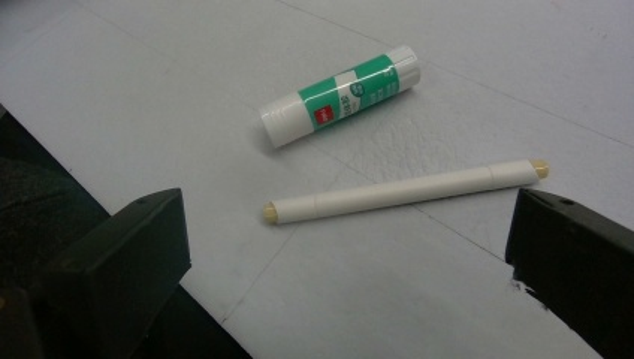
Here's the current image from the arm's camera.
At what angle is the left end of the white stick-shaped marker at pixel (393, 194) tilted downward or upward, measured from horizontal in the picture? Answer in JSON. {"direction": "down", "degrees": 9}
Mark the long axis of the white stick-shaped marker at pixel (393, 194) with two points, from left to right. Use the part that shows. (263, 216) and (549, 168)
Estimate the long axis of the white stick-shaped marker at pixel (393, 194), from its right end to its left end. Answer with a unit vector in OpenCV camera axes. (-0.98, 0.17, 0.09)
